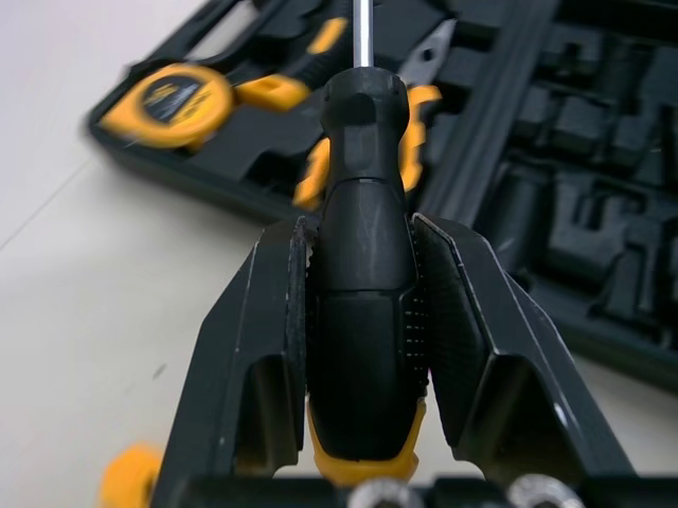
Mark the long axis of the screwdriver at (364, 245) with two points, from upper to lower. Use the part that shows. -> (361, 0) and (366, 484)
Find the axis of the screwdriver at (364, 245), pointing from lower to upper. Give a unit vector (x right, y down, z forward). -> [0.02, -0.90, 0.44]
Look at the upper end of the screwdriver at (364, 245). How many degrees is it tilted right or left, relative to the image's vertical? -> 1° left
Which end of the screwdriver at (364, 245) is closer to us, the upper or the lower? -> lower
